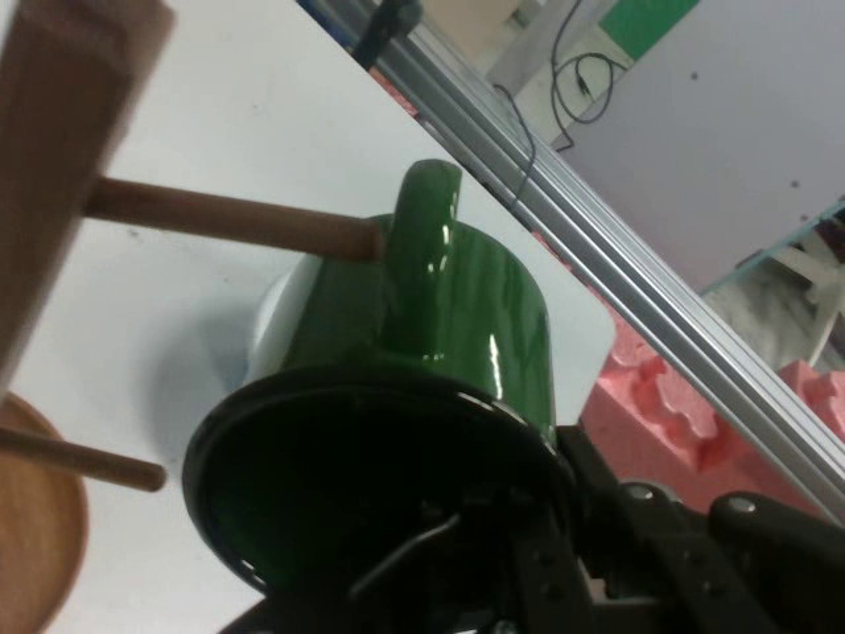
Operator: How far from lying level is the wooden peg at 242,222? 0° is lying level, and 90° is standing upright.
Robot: 35°
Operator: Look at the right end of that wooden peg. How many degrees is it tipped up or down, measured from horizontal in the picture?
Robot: Down by 10°
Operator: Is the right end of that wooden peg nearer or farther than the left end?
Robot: Nearer
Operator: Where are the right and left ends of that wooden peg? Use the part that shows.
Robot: 384,247 and 85,195
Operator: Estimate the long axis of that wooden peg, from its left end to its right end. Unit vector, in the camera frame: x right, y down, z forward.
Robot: (0.98, 0.18, -0.09)
